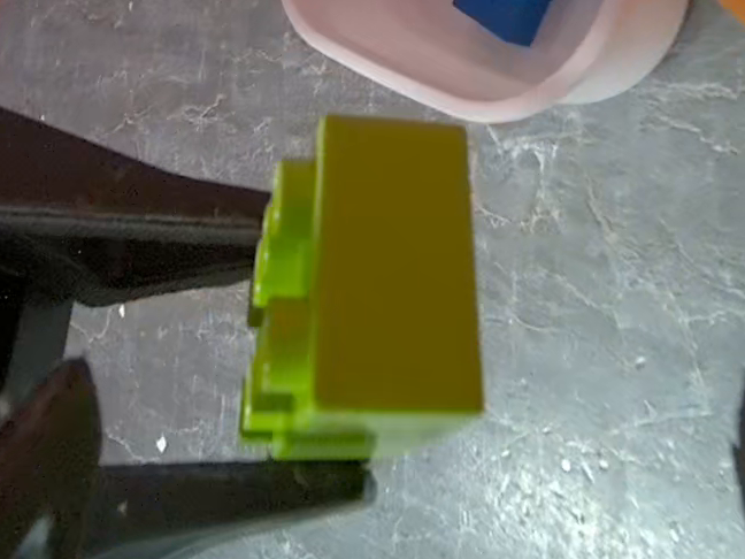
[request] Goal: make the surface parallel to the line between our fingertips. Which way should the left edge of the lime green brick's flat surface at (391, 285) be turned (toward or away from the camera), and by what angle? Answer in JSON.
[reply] {"turn": "away", "degrees": 12}
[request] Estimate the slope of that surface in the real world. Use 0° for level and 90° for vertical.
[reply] 58 degrees
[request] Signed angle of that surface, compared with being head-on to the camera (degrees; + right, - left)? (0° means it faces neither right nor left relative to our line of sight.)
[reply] 12
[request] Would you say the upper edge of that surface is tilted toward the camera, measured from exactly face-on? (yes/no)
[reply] No
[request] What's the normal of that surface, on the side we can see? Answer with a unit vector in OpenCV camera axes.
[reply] [0.18, -0.18, -0.97]
